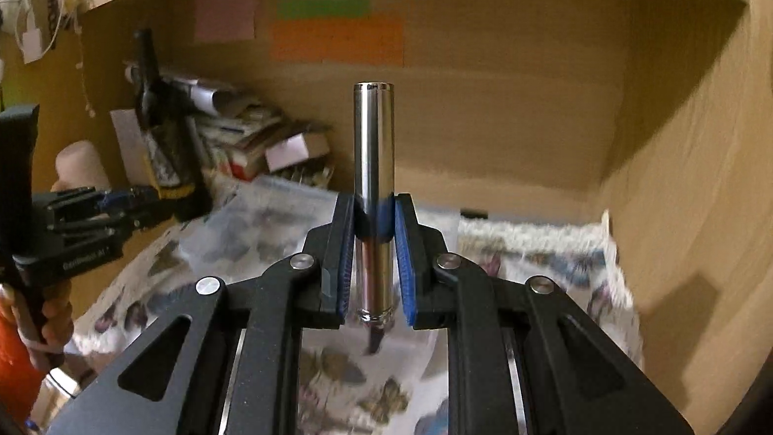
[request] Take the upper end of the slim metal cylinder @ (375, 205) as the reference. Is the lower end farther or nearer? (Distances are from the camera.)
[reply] farther
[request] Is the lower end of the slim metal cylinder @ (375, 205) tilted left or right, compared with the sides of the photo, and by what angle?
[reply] 0 degrees
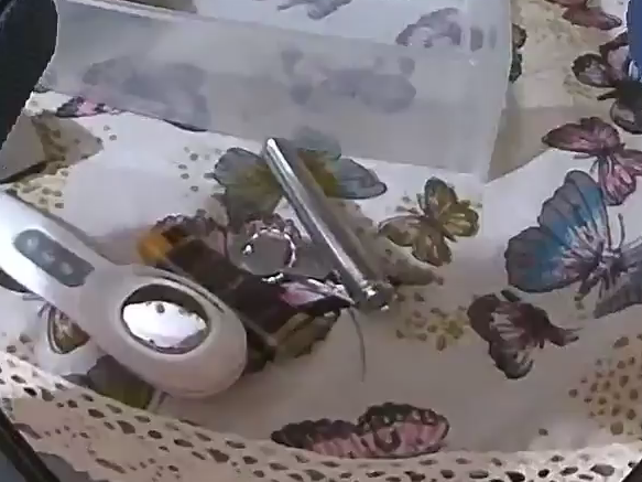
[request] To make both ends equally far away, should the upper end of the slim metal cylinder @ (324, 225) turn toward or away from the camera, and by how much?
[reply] turn it toward the camera by 39 degrees
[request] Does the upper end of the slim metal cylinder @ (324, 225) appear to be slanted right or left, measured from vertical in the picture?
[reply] left
